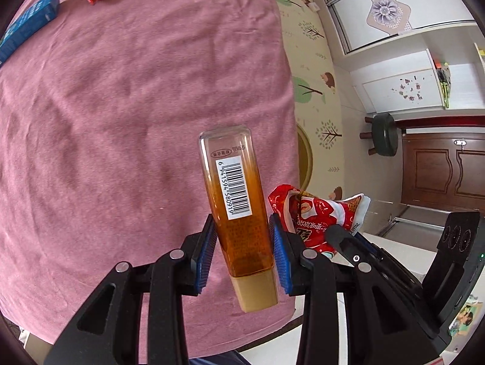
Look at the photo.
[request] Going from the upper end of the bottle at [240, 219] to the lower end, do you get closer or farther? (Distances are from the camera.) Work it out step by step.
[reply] Ends: lower [258, 310]; upper [224, 127]
Axis, upper to lower (right, down, forward): (0.17, 0.97, 0.15)
Result: Farther
